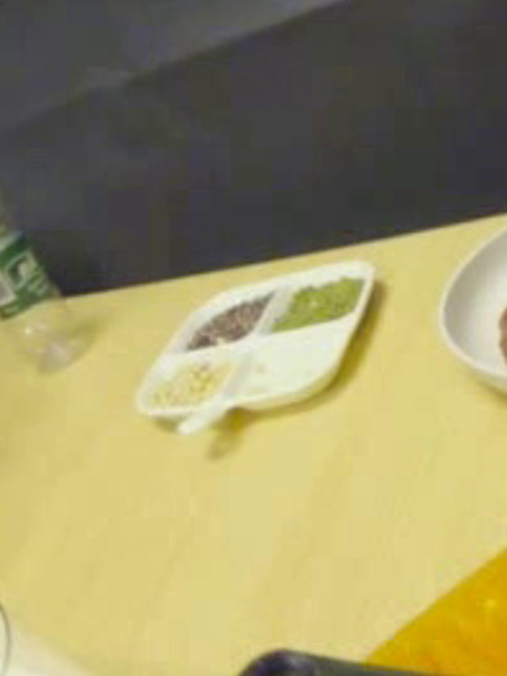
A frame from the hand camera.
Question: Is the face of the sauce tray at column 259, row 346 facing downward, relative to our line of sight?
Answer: Nope

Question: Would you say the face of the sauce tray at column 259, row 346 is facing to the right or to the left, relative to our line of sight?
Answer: Left

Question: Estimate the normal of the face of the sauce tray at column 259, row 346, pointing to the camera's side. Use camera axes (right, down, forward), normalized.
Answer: (-0.46, -0.79, -0.40)

